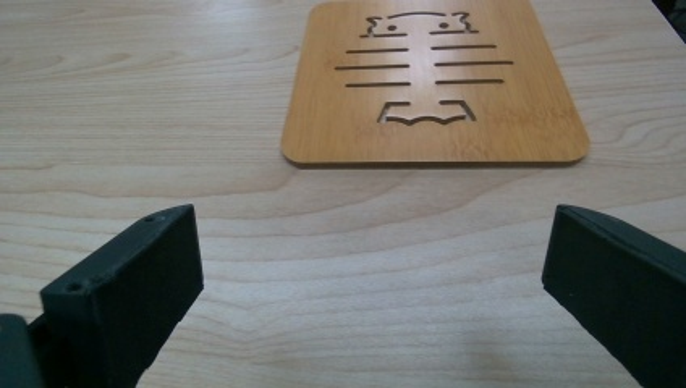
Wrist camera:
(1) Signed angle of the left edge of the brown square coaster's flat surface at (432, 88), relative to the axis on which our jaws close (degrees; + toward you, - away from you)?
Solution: -6
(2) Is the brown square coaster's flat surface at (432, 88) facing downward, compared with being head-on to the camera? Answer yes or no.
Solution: No
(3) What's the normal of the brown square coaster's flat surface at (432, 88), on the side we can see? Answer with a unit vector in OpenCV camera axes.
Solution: x=-0.09, y=-0.54, z=-0.84
